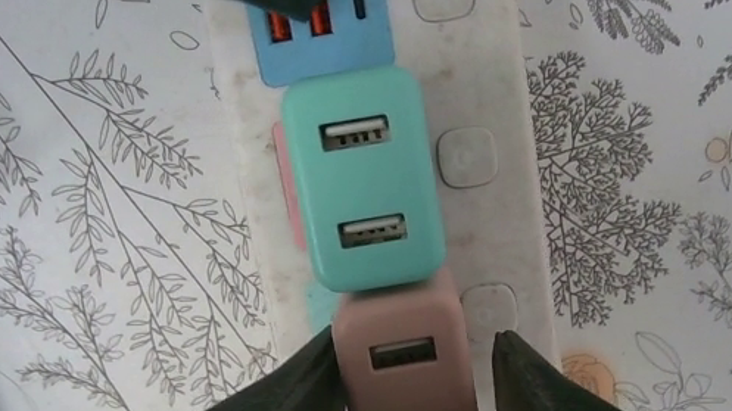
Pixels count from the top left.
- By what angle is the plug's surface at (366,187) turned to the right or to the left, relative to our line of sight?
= 1° left
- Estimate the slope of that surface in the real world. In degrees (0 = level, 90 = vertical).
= 2°
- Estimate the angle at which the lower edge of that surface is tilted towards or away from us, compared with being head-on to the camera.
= 4° away
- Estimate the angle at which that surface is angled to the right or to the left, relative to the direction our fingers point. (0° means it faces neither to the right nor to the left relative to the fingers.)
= 6° right
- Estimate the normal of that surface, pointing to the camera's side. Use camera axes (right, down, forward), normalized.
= x=-0.02, y=0.09, z=-1.00
